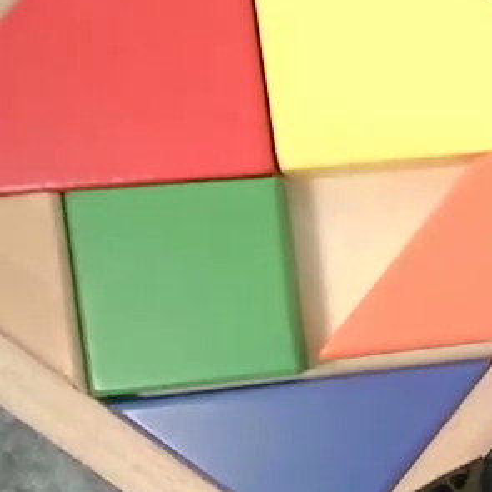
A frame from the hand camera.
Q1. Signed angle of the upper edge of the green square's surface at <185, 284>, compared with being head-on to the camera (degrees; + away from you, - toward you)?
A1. 4

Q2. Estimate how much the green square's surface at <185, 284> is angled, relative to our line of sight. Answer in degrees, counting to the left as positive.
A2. 18

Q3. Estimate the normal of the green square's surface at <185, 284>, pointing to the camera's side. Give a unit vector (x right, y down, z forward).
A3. (-0.25, -0.12, -0.96)

